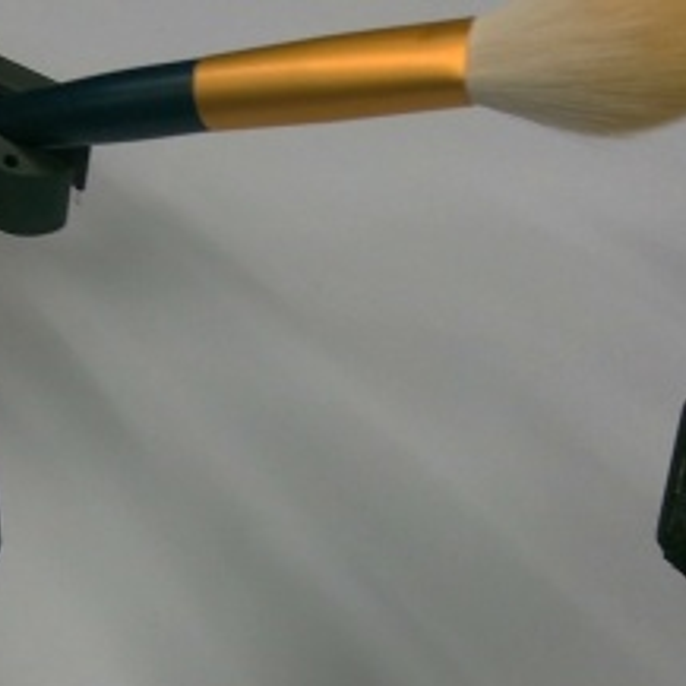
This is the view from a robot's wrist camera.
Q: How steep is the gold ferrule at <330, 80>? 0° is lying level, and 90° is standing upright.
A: 10 deg
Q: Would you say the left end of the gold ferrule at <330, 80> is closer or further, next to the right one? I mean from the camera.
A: Further
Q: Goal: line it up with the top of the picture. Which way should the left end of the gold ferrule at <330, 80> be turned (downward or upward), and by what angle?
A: Turn it 10 deg up
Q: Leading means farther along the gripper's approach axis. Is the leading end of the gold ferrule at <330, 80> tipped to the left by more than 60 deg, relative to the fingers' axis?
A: Yes
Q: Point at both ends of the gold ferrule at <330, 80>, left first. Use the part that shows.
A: <197, 103> and <470, 56>
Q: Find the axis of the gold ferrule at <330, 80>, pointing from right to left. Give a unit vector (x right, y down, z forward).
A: [-0.96, 0.02, 0.27]
